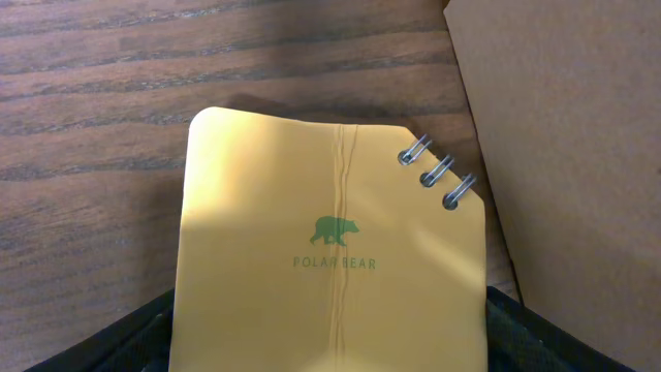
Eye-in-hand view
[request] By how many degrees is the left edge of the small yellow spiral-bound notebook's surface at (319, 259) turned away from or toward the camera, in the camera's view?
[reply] 2 deg toward.
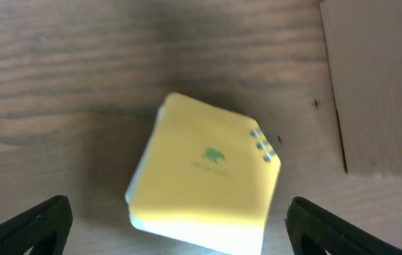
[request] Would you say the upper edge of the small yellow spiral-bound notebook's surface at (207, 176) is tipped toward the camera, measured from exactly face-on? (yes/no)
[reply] No.
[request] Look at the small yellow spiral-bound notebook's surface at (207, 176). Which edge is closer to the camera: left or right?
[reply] Left.
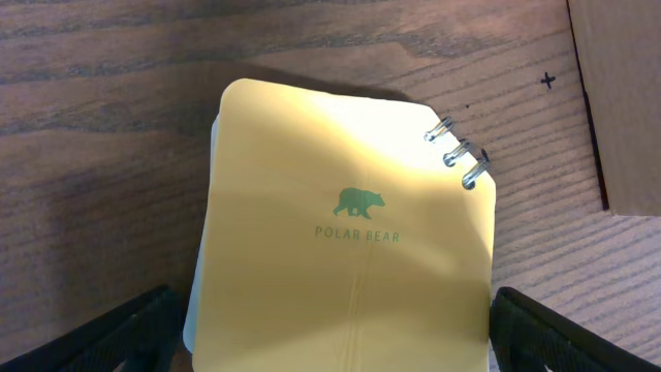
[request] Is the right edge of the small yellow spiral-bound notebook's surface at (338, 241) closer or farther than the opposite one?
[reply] Farther.
